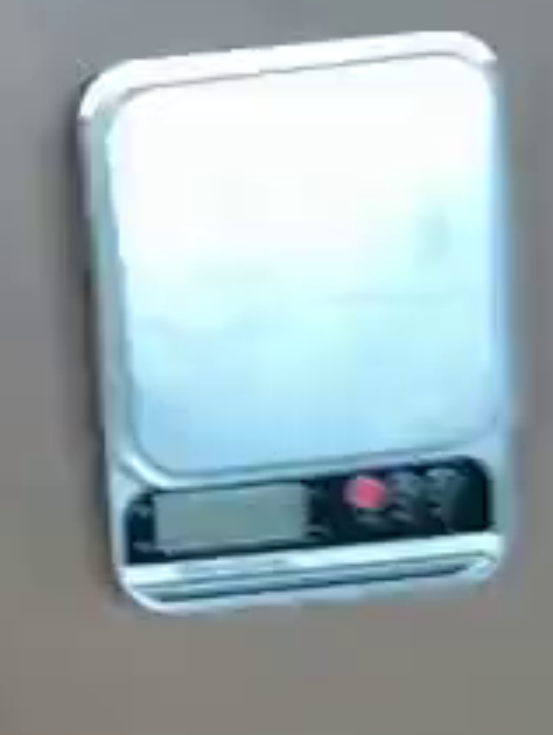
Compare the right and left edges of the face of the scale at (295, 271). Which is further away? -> Right
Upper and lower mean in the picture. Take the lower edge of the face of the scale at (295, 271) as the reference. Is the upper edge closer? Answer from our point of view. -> Yes
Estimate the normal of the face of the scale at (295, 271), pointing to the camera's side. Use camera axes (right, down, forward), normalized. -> x=0.26, y=0.21, z=-0.94
